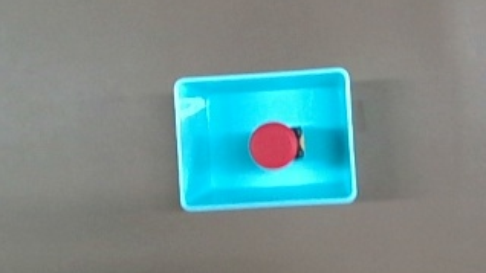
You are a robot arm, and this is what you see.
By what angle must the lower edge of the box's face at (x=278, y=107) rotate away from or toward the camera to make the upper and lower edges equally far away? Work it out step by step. Normal (right, down, forward): x=-0.17, y=0.01, z=-0.98
Result: Turn it away from the camera by 2°.
